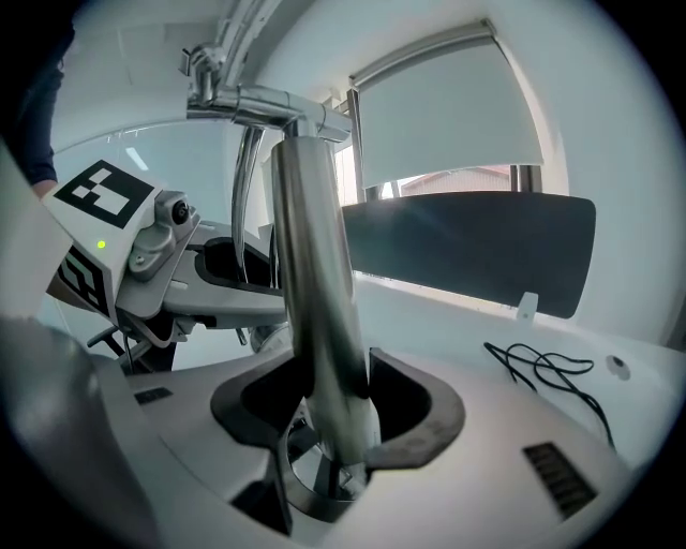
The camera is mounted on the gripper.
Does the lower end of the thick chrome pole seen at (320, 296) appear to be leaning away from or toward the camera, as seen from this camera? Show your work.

Ends: lower (357, 462); upper (297, 136)
Axis, upper to lower (right, down, forward): (0.15, 0.98, 0.10)
Result: Away from the camera.

